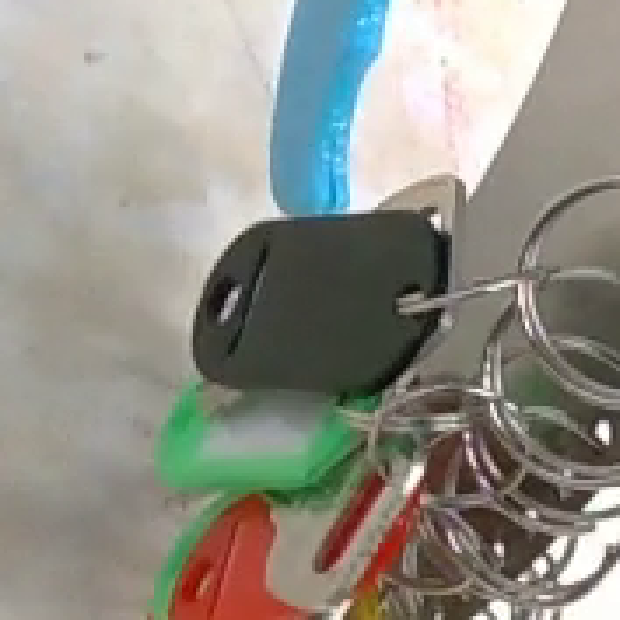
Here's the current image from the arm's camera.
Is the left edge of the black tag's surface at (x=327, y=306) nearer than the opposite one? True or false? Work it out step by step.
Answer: Normal (right, down, forward): [-0.79, -0.33, -0.52]
Result: False.
